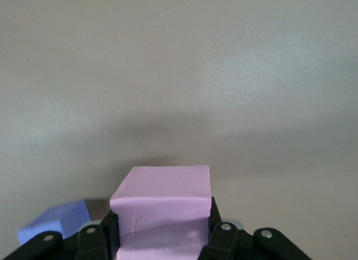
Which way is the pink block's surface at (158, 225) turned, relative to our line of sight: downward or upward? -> Downward.
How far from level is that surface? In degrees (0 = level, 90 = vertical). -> 1 degree.
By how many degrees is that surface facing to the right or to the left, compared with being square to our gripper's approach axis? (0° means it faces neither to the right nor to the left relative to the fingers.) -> 4 degrees to the left.
